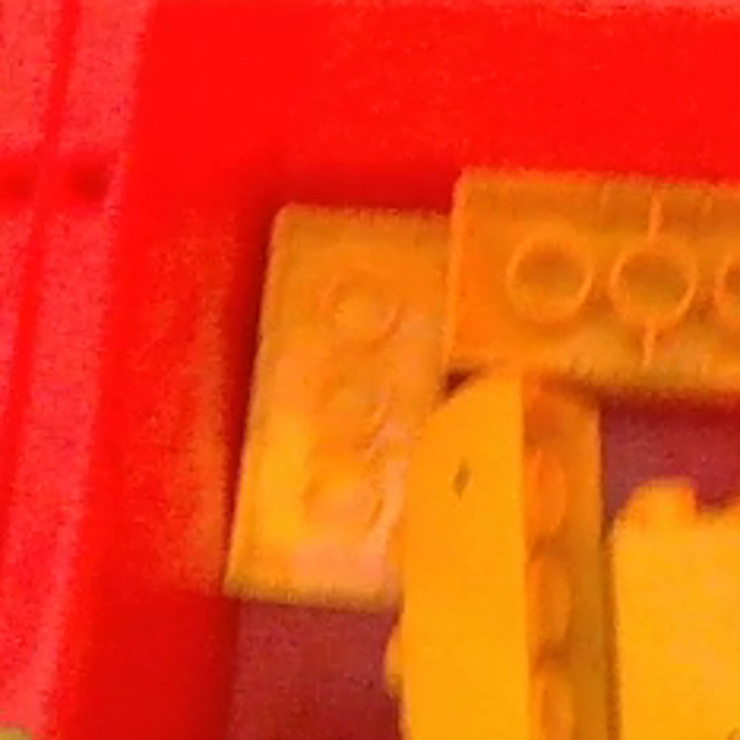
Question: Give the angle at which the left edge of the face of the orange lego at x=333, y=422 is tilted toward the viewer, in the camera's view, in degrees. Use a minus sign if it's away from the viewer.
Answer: -8

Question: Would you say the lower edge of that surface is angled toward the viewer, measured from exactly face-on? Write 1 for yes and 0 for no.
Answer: 1

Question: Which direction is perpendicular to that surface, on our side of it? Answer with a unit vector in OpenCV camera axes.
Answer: x=-0.11, y=-0.18, z=-0.98

